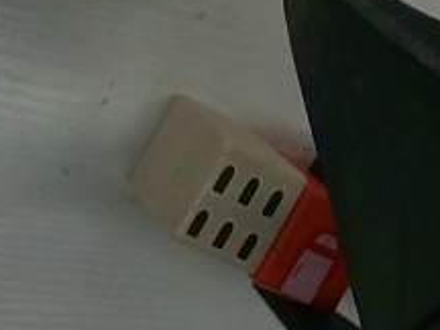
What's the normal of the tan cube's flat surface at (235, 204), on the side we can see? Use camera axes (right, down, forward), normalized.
x=0.45, y=0.42, z=-0.79
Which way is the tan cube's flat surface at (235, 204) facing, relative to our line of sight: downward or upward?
down
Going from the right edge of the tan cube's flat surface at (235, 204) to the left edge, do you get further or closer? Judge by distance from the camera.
closer
